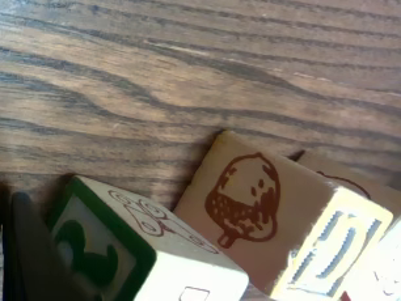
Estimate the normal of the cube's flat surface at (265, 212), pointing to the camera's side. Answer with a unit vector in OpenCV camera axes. (-0.52, -0.23, -0.82)
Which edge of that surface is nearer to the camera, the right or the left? The right edge
